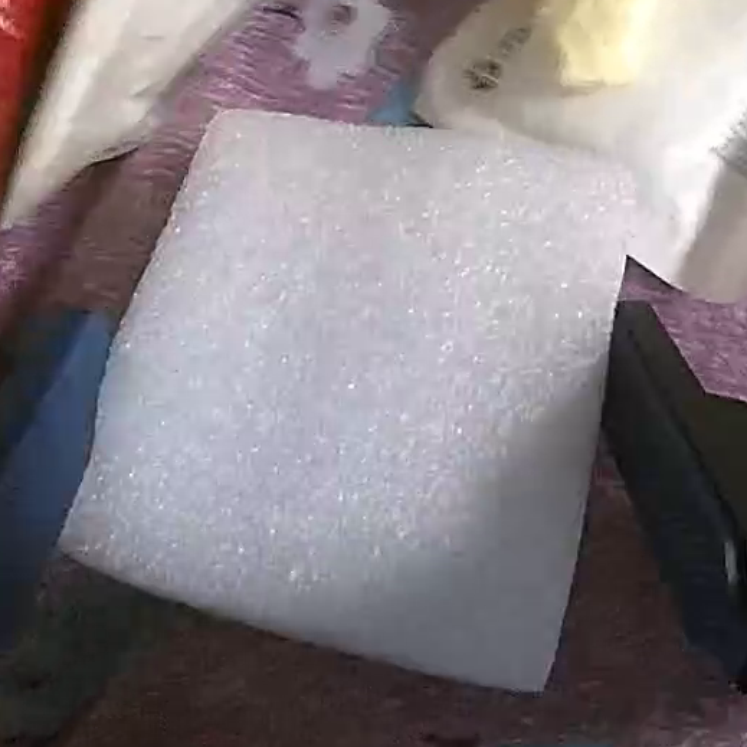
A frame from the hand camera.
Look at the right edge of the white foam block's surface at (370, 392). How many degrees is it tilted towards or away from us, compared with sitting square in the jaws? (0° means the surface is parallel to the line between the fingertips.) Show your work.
Normal (right, down, forward): [-0.16, -0.32, -0.93]
Line between the fingertips: [1.00, 0.00, 0.03]
Result: towards us by 11 degrees
